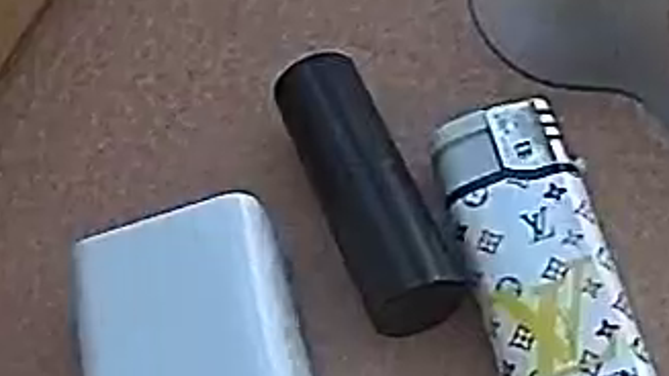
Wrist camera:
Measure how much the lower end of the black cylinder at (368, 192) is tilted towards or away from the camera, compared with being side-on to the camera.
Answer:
30 degrees towards the camera
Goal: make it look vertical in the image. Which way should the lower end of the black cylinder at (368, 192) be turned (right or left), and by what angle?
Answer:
Turn it 27 degrees left
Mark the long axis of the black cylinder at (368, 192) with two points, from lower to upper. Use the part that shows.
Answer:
(436, 326) and (300, 58)
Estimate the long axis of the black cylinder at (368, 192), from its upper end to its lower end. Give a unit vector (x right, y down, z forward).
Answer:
x=0.38, y=0.77, z=-0.51
